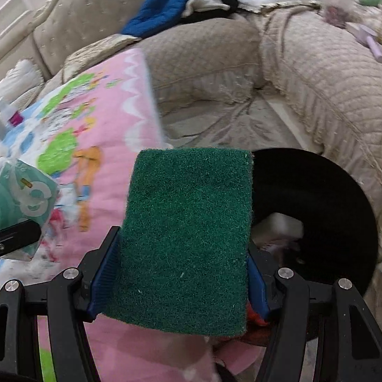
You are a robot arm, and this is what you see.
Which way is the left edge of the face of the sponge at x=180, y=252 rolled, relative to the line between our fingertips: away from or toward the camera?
Away from the camera.
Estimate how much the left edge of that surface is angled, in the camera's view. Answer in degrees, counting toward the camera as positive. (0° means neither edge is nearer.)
-13
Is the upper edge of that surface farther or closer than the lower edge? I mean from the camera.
Farther.
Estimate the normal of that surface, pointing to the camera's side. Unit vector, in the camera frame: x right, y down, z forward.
x=-0.17, y=-0.43, z=-0.89
